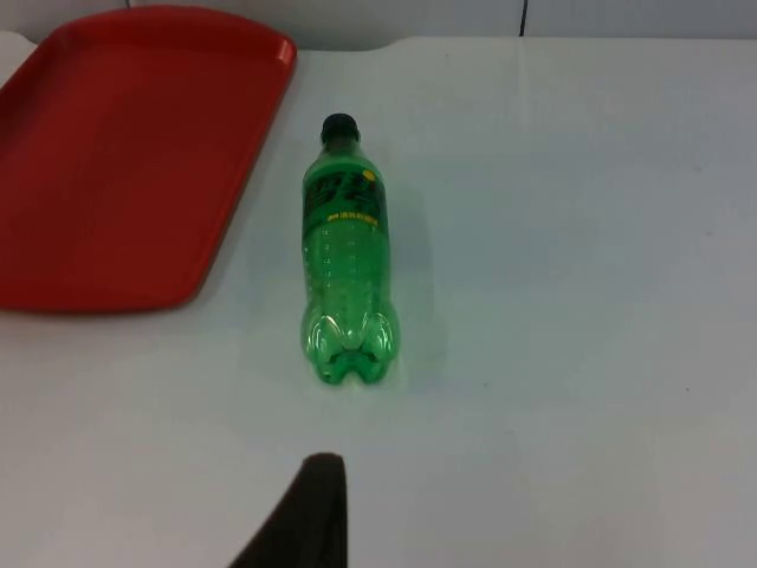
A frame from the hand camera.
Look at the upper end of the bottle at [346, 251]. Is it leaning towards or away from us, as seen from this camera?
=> Away from us
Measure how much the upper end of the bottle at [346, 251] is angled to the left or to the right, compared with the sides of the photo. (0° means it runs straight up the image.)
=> To the left by 3°
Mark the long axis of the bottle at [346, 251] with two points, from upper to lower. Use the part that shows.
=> [339, 114] and [351, 383]
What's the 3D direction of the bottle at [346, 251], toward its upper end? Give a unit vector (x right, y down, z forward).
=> x=-0.06, y=-0.82, z=0.57
